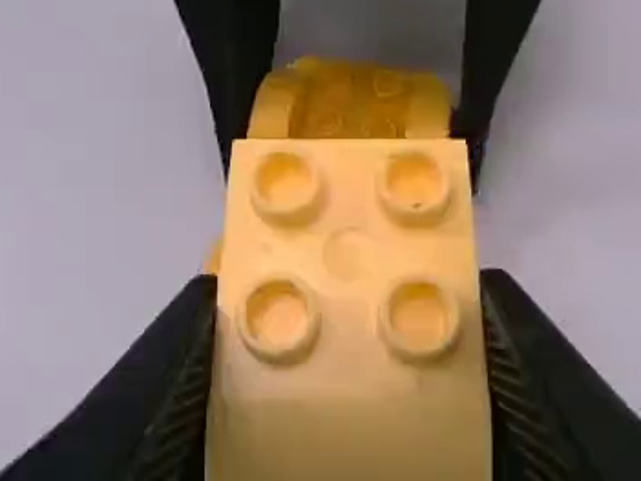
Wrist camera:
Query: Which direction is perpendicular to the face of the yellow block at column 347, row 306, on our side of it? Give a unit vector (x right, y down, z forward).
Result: [-0.06, -0.29, -0.96]
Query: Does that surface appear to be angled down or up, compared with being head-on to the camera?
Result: Up
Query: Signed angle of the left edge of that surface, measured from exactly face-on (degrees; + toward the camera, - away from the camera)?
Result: -1
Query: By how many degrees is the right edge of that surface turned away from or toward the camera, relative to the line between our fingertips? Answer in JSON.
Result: {"direction": "none", "degrees": 0}
